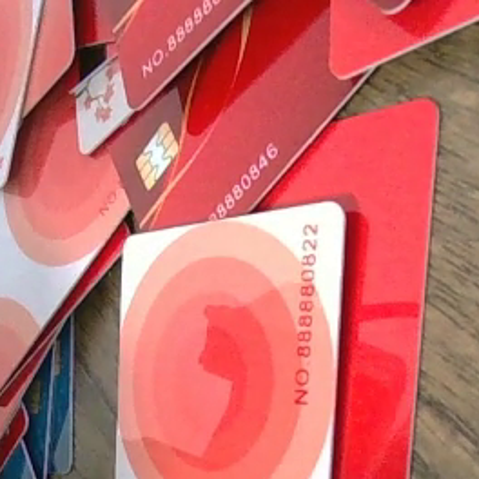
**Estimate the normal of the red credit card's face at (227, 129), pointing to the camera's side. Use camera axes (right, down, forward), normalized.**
[-0.72, -0.21, -0.67]

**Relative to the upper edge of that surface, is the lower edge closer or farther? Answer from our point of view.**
closer

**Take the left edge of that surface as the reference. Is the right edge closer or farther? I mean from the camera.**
closer

